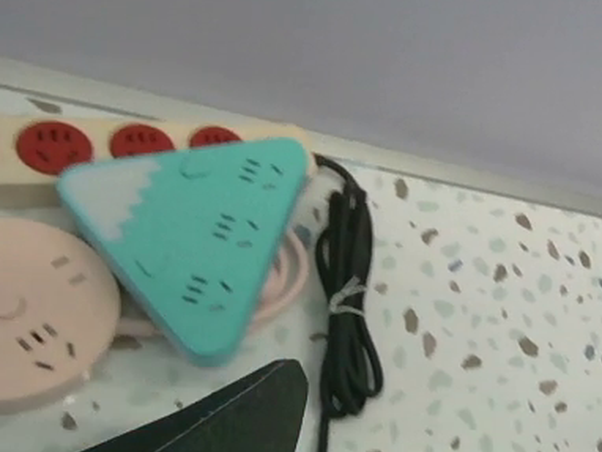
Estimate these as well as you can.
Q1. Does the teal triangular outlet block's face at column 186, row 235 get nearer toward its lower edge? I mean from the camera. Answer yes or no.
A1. yes

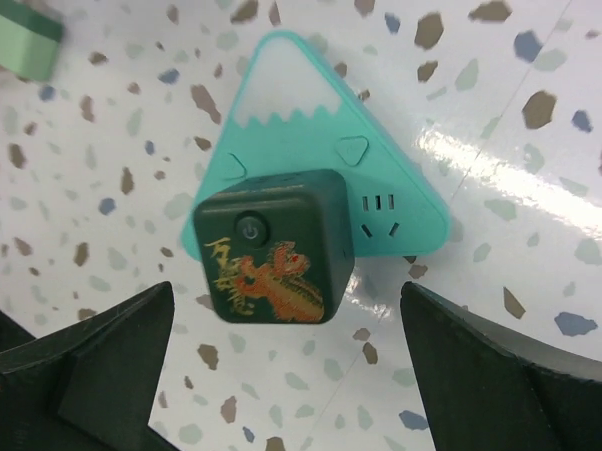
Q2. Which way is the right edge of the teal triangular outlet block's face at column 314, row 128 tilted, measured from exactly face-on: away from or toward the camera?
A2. toward

